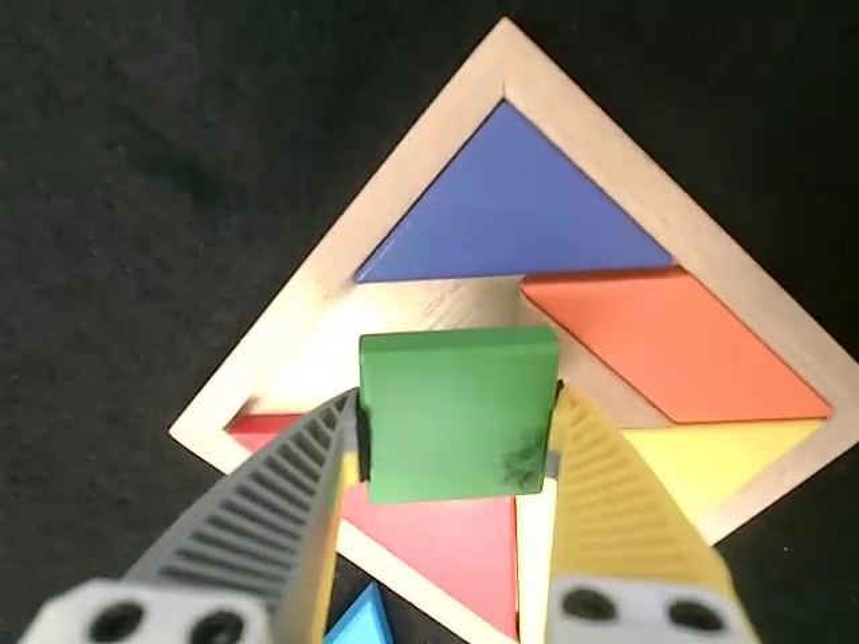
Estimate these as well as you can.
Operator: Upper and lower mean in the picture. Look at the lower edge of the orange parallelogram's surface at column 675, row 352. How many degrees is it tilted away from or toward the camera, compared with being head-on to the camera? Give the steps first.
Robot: Normal (right, down, forward): [-0.04, 0.42, -0.90]
Result: 29° away
